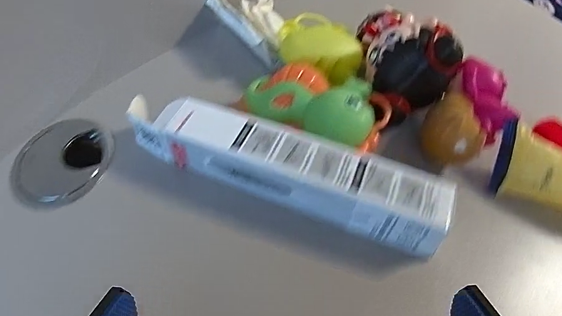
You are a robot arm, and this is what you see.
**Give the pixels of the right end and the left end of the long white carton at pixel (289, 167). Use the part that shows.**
(449, 227) and (128, 109)

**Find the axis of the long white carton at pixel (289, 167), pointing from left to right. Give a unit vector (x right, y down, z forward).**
x=0.92, y=0.34, z=-0.20

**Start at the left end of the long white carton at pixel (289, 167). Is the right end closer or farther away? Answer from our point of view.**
Closer.

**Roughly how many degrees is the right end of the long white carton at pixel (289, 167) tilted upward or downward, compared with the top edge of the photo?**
Down by 20°.

